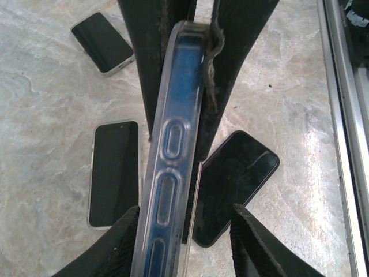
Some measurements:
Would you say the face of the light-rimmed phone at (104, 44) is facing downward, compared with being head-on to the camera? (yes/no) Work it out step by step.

Normal (right, down, forward): x=-0.14, y=-0.36, z=-0.92
Result: no

